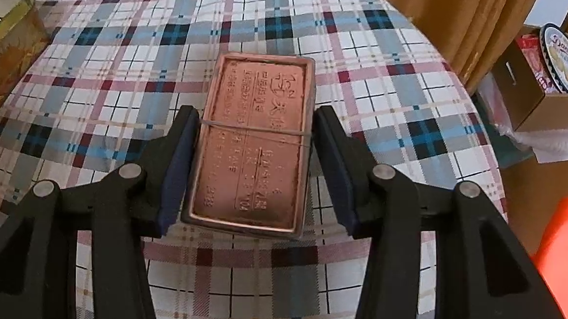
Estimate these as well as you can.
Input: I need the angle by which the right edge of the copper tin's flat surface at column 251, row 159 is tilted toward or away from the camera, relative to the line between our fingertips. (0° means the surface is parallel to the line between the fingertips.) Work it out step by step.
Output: Normal (right, down, forward): x=0.02, y=-0.21, z=-0.98
Line between the fingertips: x=0.99, y=-0.02, z=0.10
Result: Toward by 4 deg.
